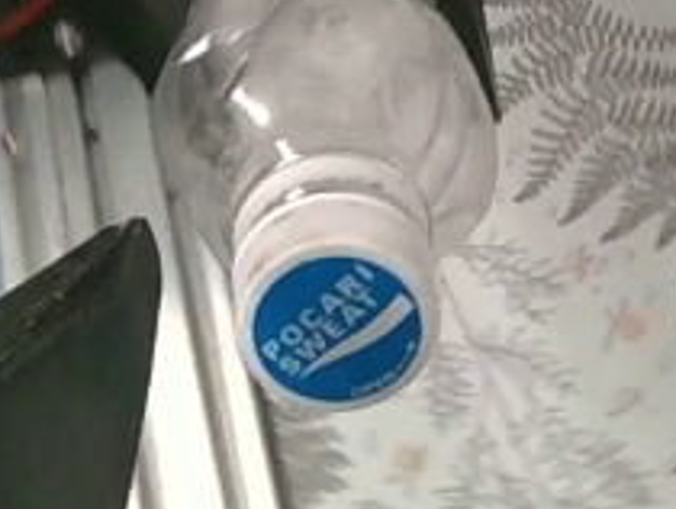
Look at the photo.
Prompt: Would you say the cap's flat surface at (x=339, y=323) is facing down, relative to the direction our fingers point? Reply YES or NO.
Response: NO

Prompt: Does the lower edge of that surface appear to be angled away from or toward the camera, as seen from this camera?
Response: away from the camera

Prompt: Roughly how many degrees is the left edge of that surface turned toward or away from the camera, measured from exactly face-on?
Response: 4 degrees toward the camera

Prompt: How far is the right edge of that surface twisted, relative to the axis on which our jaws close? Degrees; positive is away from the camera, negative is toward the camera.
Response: 8

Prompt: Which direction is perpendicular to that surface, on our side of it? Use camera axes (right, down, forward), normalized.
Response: (0.06, 0.47, -0.88)

